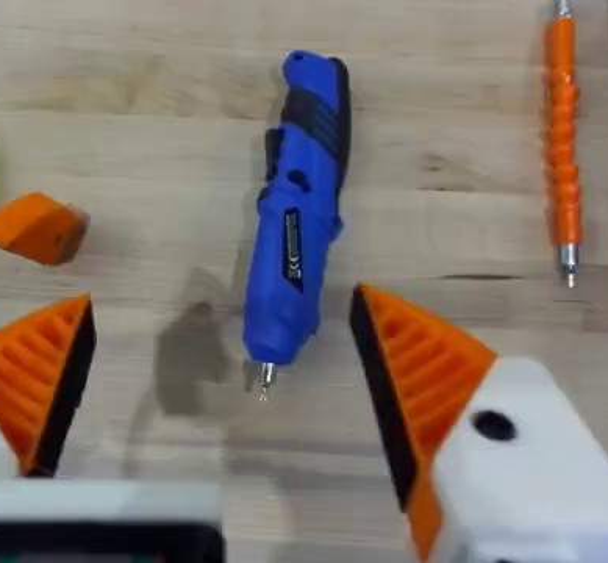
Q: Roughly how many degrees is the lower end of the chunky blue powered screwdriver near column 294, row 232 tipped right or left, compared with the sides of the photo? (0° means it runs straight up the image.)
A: left by 10 degrees
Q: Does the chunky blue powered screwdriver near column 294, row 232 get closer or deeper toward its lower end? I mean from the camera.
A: closer
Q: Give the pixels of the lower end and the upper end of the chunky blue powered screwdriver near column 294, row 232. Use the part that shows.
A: column 264, row 399 and column 327, row 54
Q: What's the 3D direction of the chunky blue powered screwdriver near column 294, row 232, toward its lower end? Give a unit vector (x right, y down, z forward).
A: [-0.17, 0.97, -0.16]
